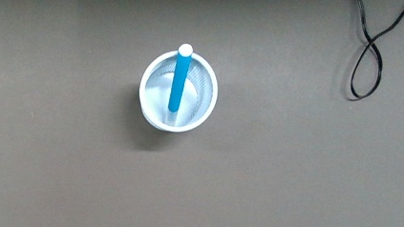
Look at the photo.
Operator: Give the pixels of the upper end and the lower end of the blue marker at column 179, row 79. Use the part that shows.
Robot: column 187, row 44 and column 172, row 112
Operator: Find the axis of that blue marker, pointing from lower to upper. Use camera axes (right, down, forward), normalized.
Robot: x=0.20, y=-0.63, z=-0.75
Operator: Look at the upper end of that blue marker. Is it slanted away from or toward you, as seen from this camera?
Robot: Toward
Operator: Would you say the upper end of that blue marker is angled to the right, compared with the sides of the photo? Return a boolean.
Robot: True
